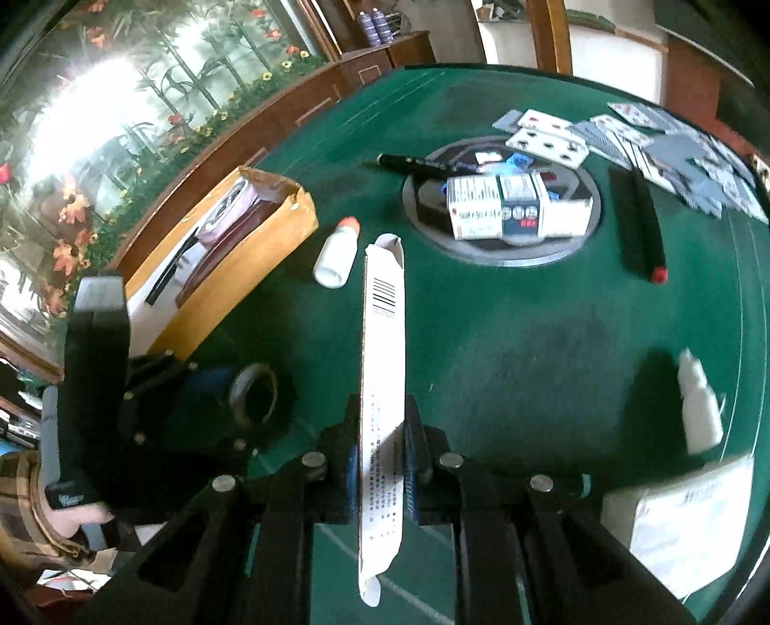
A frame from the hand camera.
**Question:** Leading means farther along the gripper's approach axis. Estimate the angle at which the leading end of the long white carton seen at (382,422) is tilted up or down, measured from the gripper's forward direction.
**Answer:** 57 degrees up.

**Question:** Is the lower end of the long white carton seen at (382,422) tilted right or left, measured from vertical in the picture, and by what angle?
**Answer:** 1 degree left.

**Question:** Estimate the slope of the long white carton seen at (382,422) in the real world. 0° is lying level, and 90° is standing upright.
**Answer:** 9 degrees.

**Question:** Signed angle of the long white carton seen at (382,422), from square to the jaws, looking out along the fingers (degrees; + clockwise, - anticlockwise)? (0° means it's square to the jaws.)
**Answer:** 1

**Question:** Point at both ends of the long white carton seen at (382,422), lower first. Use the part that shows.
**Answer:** (378,606) and (385,233)

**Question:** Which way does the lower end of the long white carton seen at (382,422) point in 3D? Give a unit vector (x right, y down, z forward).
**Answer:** (-0.01, 0.93, -0.36)

